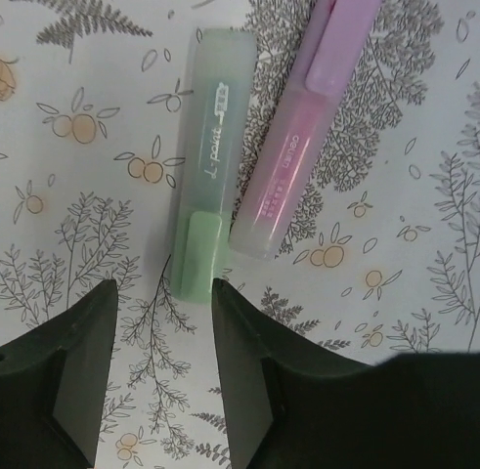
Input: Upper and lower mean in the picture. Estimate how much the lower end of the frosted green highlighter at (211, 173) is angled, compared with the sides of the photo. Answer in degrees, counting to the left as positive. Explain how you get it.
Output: Ends: lower (195, 302); upper (229, 29)
Result: 7
